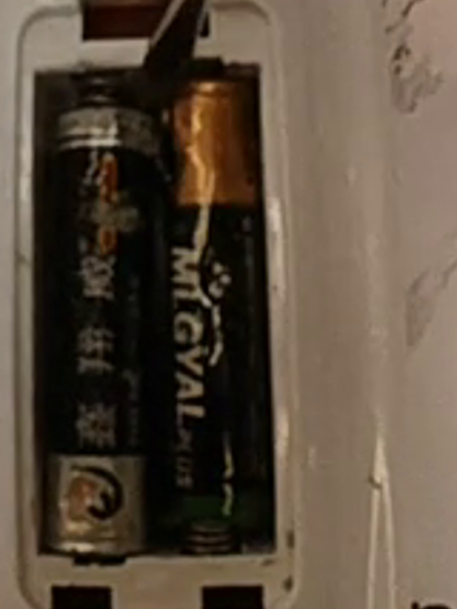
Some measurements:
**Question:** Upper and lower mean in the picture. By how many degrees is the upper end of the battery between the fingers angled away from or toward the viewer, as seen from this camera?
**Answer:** 6° away

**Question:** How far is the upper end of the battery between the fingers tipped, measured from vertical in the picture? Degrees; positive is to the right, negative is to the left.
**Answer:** -1

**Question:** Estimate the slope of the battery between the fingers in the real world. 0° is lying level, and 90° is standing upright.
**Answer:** 14°

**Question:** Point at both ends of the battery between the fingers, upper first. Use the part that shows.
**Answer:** (216, 73) and (221, 553)

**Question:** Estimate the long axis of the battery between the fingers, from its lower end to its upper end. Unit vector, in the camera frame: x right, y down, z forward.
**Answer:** [-0.01, -0.99, 0.11]

